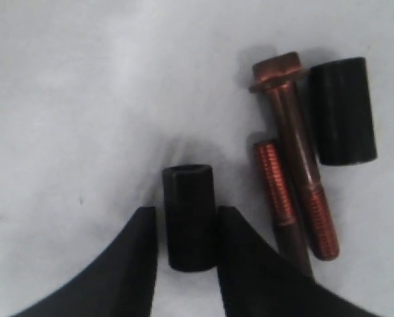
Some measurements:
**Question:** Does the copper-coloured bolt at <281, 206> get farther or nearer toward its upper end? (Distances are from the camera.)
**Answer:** Nearer

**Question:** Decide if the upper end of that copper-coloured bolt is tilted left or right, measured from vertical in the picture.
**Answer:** Left

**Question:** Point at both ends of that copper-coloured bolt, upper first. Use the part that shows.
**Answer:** <263, 141> and <302, 278>

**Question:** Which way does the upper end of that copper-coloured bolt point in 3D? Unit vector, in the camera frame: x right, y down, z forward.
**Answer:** [-0.28, -0.95, -0.11]

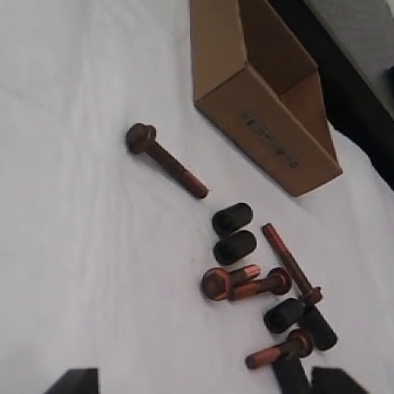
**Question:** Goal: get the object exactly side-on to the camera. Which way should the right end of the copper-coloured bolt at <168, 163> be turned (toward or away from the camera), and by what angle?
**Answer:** Turn it toward the camera by 40°

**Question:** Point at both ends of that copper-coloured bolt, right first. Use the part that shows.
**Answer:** <205, 196> and <129, 128>

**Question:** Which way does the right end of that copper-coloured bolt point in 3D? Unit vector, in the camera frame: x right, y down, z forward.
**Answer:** [0.54, 0.47, 0.70]

